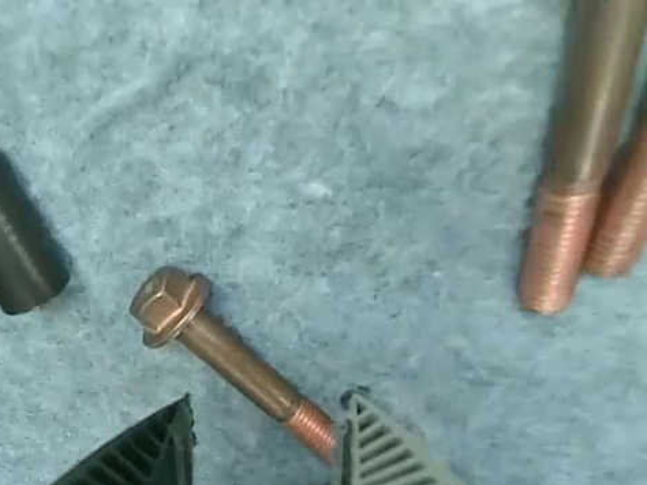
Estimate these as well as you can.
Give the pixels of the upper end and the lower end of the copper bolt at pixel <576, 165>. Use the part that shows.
<613, 0> and <540, 312>
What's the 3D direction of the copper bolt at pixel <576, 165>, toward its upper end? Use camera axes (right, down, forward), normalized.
(-0.04, -0.84, -0.54)
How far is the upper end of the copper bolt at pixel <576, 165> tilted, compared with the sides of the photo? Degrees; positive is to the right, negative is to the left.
13
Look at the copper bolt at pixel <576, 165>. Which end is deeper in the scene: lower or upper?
the lower end
